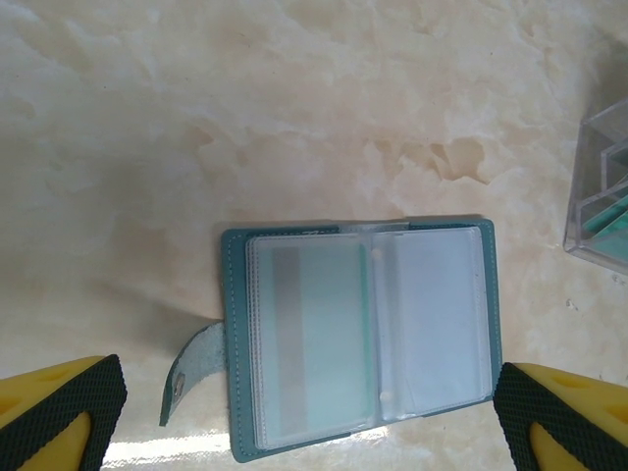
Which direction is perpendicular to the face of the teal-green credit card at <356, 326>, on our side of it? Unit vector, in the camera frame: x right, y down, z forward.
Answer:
(0.37, -0.06, -0.93)
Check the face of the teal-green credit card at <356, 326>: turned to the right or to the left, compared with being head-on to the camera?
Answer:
right
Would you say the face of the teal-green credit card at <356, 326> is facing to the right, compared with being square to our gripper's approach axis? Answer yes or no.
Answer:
yes
